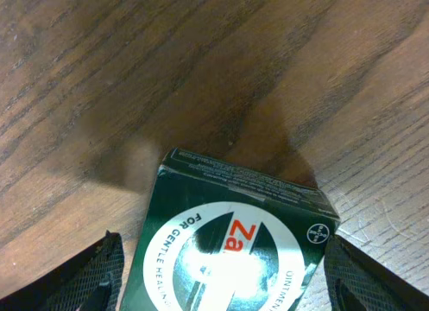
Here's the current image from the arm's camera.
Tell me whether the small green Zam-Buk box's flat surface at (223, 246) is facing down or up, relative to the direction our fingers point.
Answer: Up
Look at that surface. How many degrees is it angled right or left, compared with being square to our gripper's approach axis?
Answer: 0 degrees
